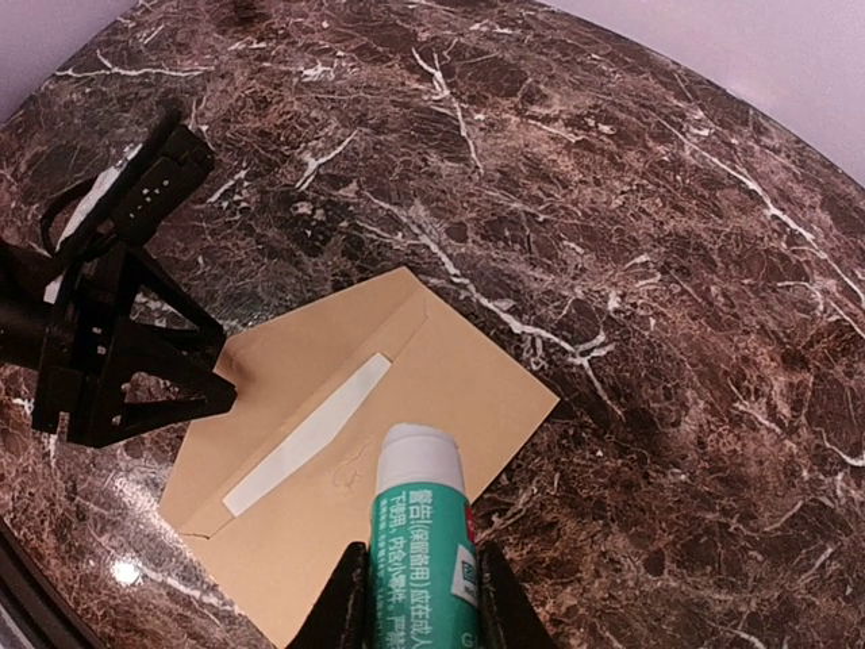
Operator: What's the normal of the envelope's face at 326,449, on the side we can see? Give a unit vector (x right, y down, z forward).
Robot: [0.03, -0.37, -0.93]
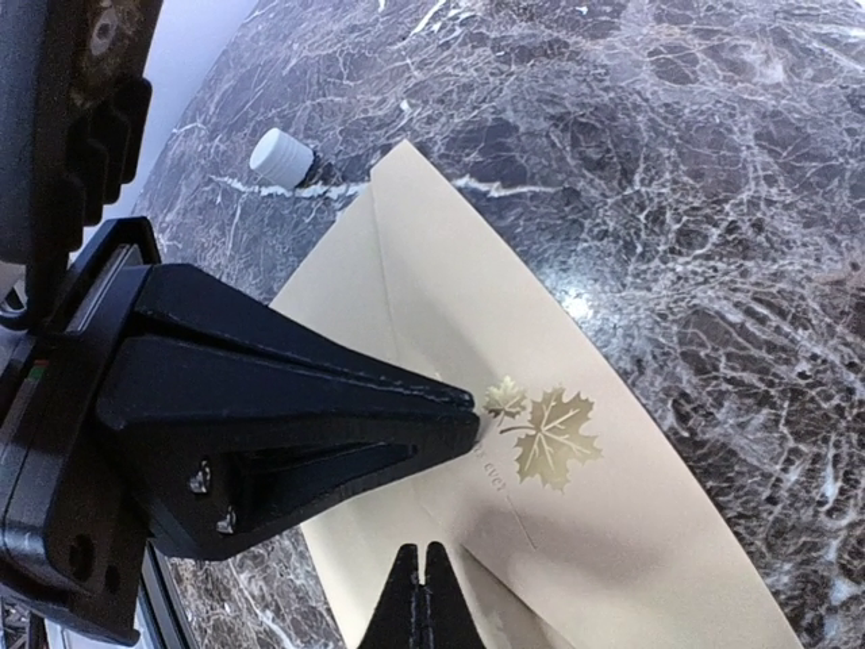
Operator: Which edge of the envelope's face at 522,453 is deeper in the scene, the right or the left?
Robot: left
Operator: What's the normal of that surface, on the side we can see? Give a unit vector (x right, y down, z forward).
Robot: [-0.60, -0.29, -0.75]
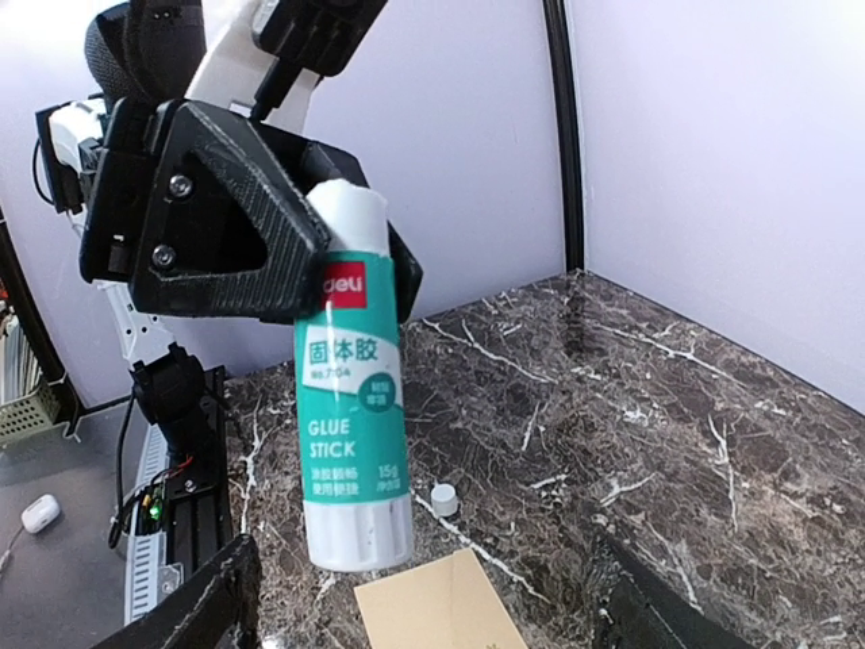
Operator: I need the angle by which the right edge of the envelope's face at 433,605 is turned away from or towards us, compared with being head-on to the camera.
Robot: towards by 8 degrees
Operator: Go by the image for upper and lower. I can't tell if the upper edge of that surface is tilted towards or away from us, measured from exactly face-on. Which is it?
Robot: away
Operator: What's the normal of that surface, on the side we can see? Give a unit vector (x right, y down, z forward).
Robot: [-0.13, -0.88, -0.46]
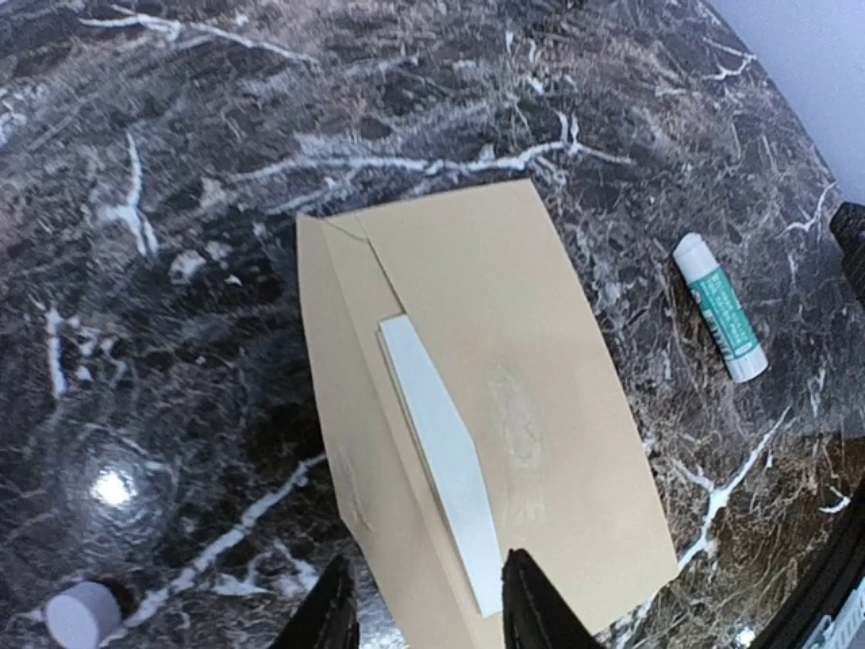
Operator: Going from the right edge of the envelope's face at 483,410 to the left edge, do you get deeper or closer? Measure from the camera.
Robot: closer
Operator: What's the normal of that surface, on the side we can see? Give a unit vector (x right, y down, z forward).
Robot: [0.25, -0.27, -0.93]
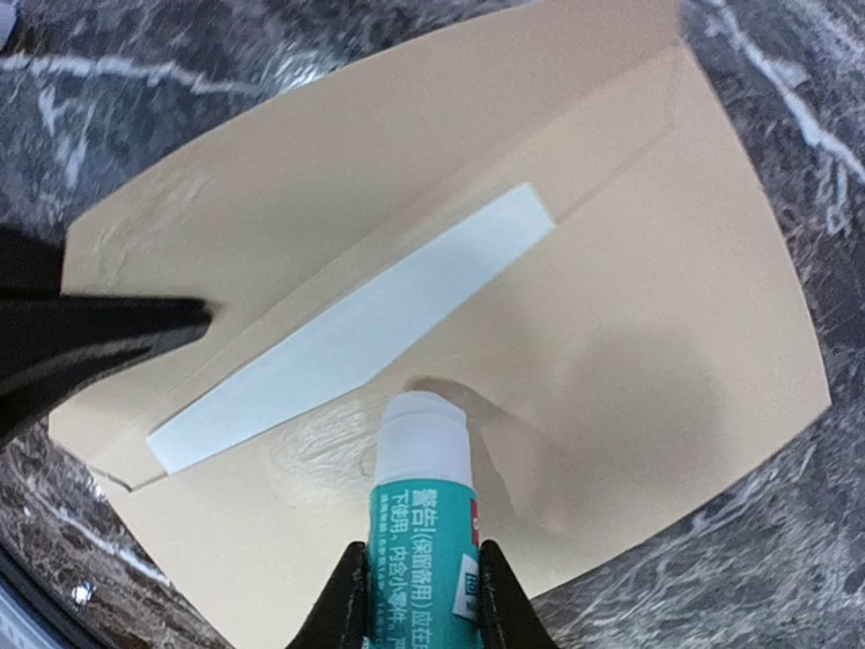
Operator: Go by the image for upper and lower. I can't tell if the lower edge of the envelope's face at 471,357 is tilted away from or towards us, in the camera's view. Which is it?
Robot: away
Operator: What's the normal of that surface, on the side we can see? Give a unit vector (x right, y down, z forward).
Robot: [-0.06, 0.18, -0.98]
